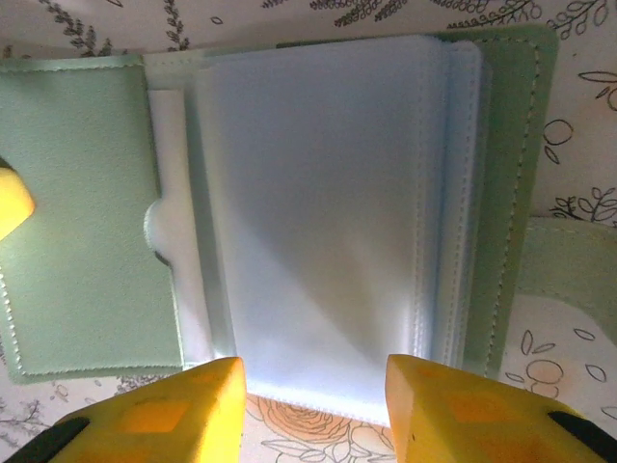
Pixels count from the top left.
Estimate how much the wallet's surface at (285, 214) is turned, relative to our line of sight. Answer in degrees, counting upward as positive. -18
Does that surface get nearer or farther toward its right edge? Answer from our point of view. Nearer.
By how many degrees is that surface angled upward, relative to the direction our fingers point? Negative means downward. 5
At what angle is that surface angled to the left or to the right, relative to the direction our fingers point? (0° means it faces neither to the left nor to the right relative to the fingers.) 17° to the left.
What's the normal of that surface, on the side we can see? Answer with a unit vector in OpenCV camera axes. [-0.29, 0.33, -0.90]
